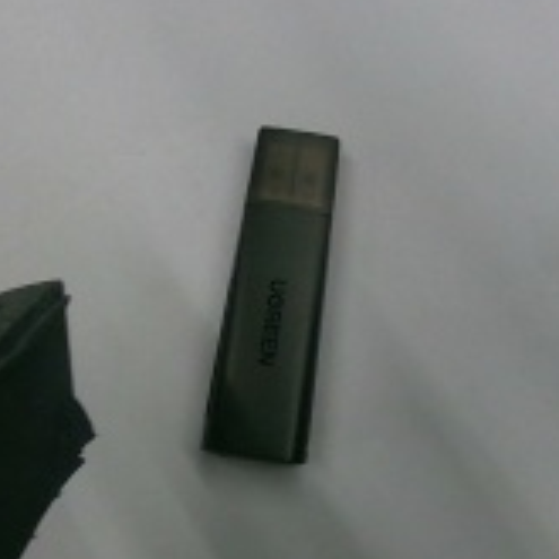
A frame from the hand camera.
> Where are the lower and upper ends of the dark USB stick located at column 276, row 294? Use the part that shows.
column 250, row 458 and column 302, row 132
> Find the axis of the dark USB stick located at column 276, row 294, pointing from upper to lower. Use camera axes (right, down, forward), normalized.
[-0.15, 0.96, -0.24]
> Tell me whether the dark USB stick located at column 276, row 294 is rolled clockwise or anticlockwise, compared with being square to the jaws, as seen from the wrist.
Clockwise
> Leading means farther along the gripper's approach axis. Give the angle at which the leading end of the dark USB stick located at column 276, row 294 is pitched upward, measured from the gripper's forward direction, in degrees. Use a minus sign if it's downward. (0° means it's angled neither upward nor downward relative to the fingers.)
58
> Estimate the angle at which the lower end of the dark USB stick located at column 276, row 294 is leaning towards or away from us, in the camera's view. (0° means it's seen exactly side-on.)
Towards us by 13 degrees
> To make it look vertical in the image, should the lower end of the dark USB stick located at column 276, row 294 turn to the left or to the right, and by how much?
Turn it to the right by 9 degrees
